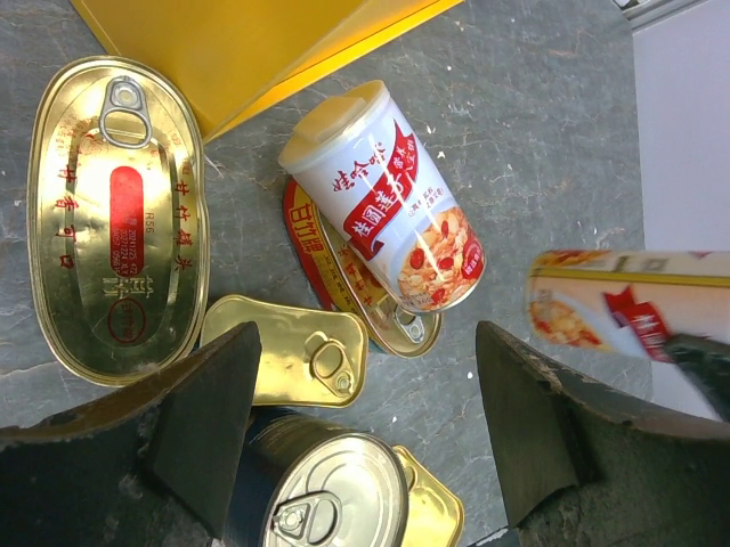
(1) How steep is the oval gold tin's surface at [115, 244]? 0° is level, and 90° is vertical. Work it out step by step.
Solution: Normal (right, down, forward): x=0.61, y=-0.07, z=-0.79
Up: x=0.63, y=-0.07, z=-0.77
Result: 1°
